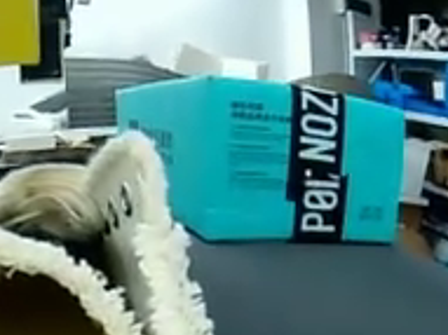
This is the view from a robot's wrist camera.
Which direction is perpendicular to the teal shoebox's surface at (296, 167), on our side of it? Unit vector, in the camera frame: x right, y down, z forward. x=0.40, y=0.14, z=-0.91
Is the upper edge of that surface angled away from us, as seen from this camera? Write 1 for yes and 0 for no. 0
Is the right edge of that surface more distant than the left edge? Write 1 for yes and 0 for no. 1
